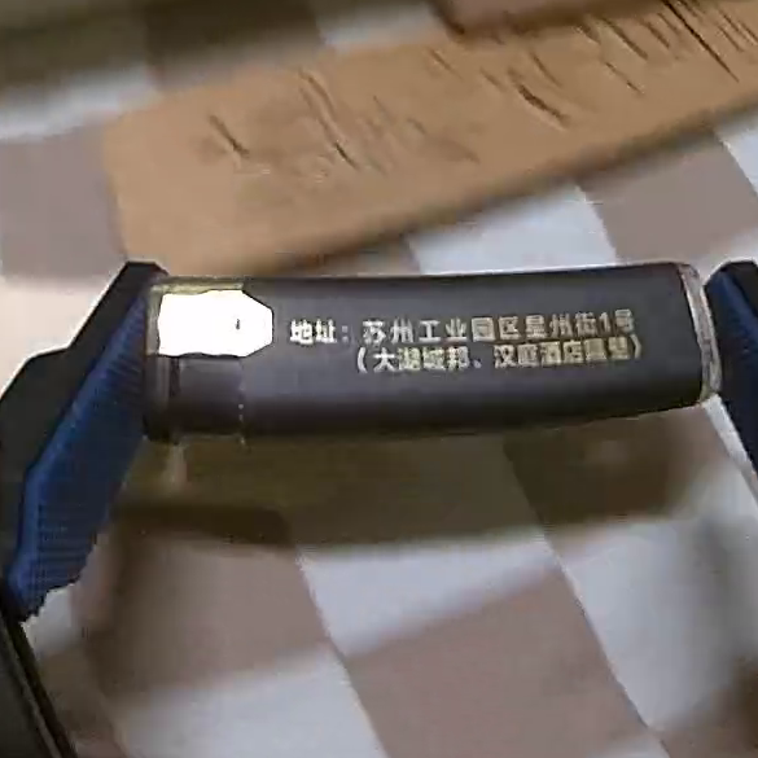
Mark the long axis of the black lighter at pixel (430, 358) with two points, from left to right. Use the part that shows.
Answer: (142, 360) and (717, 330)
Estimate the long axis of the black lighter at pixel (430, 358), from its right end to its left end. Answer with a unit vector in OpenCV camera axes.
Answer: (-1.00, 0.04, -0.08)
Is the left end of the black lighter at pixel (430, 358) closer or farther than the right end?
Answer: Closer
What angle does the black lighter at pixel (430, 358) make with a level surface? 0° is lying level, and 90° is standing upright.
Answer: 1 degree
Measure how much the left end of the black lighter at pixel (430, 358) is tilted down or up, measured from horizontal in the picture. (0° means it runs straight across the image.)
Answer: Down by 3 degrees
